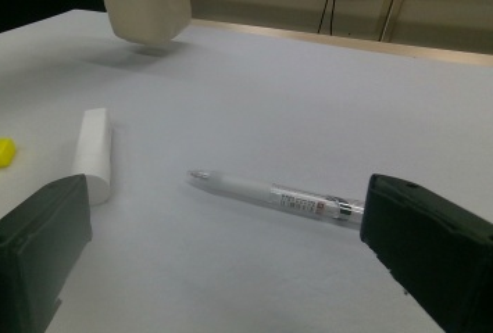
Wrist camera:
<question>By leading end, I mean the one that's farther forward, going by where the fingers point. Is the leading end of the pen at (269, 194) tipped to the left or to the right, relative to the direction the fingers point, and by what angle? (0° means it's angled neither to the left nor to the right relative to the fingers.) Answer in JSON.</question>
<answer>{"direction": "left", "degrees": 63}</answer>
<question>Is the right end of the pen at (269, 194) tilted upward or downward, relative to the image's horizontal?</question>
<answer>down</answer>
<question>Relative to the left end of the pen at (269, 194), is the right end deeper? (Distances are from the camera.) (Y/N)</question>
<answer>N</answer>
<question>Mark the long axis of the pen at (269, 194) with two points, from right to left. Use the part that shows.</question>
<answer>(362, 217) and (187, 174)</answer>
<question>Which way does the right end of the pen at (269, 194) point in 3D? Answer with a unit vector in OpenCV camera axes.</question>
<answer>(0.94, 0.21, -0.26)</answer>
